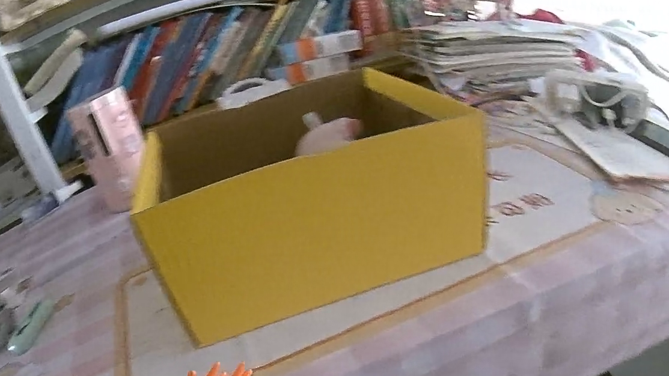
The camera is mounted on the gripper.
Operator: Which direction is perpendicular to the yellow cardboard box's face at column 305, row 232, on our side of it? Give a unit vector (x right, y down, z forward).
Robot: [0.31, 0.38, -0.87]
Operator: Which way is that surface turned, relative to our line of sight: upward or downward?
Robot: Down.
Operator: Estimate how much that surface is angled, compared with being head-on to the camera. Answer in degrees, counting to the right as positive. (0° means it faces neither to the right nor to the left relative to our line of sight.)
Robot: 17
